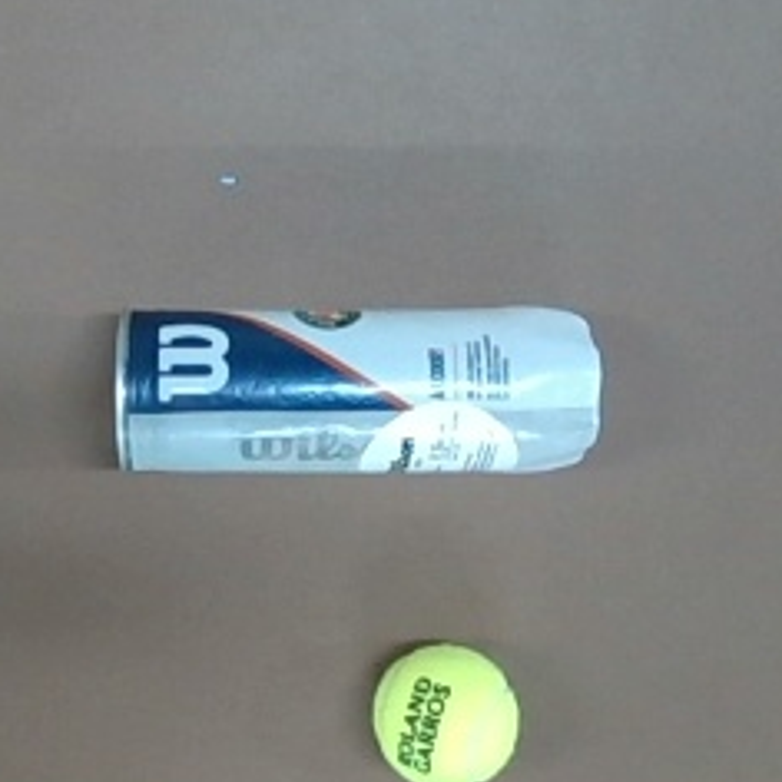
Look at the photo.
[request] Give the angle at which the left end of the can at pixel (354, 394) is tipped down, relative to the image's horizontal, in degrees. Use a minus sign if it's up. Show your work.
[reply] Ends: left (116, 401); right (601, 386)
Result: 2
